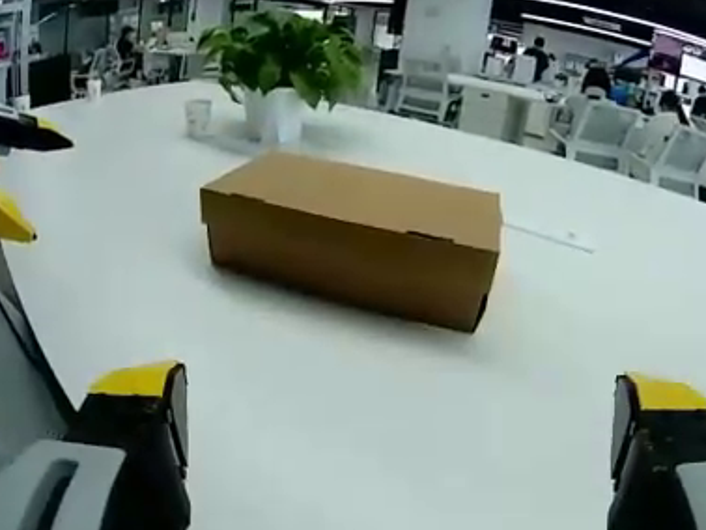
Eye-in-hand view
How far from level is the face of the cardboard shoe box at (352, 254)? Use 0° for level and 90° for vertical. 89°
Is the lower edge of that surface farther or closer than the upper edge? Farther
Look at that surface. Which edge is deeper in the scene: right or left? Left
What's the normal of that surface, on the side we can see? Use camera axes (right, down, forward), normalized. [-0.33, 0.51, -0.80]
